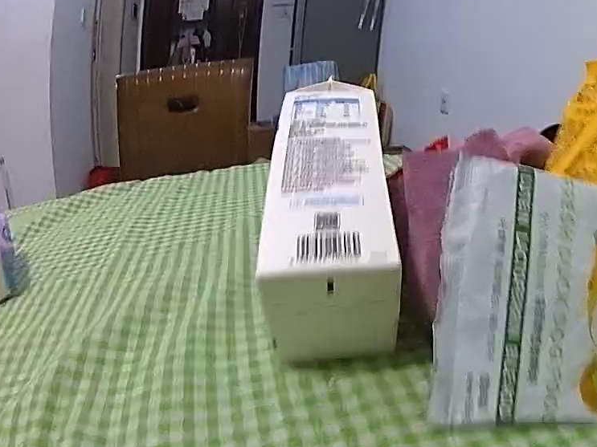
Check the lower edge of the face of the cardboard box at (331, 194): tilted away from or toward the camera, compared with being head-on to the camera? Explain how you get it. Normal (right, down, forward): [-0.08, -0.77, -0.63]
Result: toward the camera
